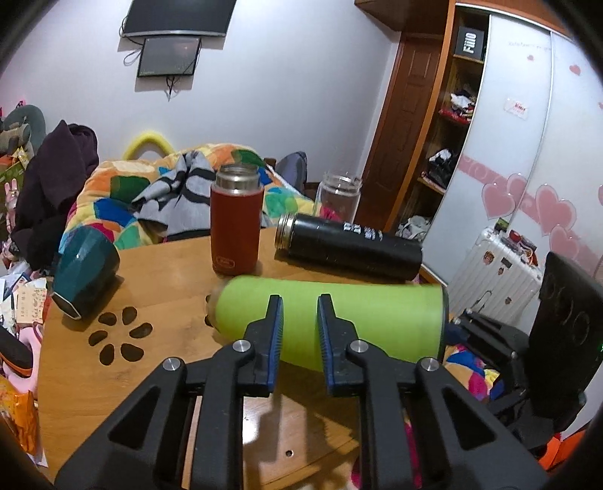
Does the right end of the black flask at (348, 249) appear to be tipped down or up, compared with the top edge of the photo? down
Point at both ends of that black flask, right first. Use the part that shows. (420, 265) and (275, 232)
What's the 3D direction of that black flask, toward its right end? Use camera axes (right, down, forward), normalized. x=0.98, y=0.22, z=-0.02
